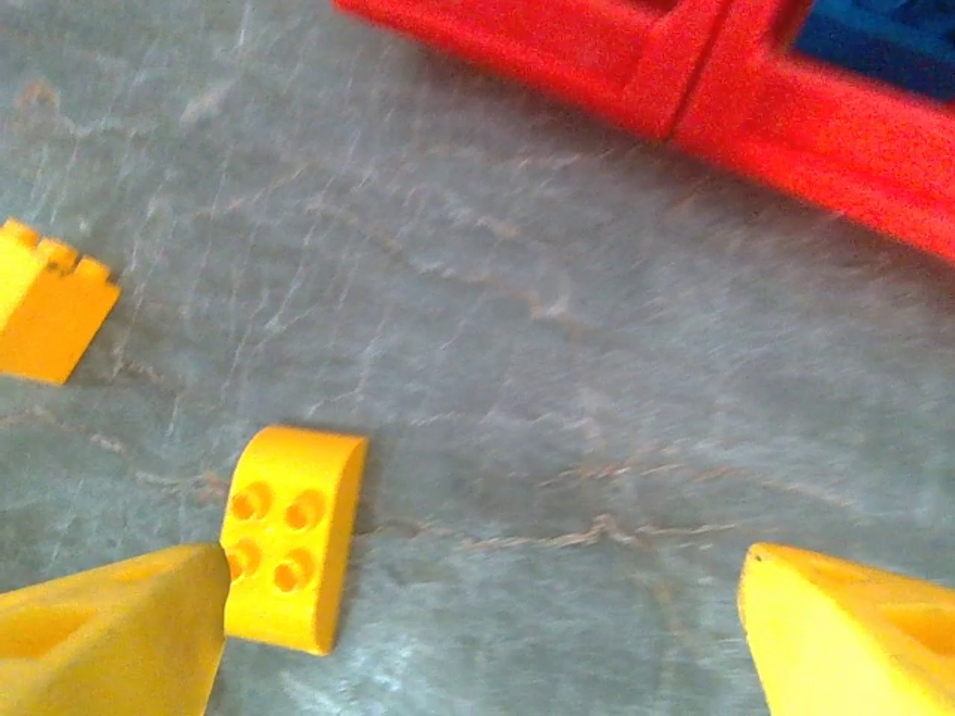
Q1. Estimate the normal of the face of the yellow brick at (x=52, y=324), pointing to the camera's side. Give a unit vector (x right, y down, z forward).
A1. [0.87, 0.44, -0.23]

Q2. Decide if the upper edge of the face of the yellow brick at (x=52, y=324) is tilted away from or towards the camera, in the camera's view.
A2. towards

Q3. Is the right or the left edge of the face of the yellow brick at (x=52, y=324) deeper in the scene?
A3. right

